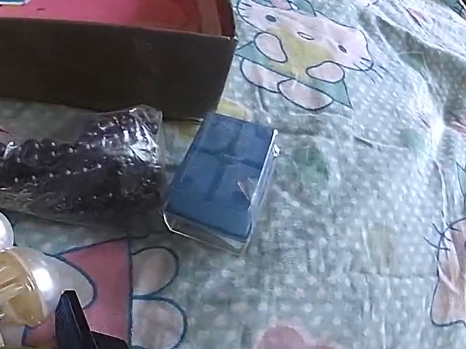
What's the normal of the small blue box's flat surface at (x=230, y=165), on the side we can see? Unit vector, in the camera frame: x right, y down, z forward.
x=0.10, y=-0.65, z=-0.76
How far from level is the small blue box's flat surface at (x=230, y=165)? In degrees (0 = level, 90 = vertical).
13°
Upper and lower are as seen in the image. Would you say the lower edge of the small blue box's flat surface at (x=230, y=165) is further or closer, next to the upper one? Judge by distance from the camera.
closer
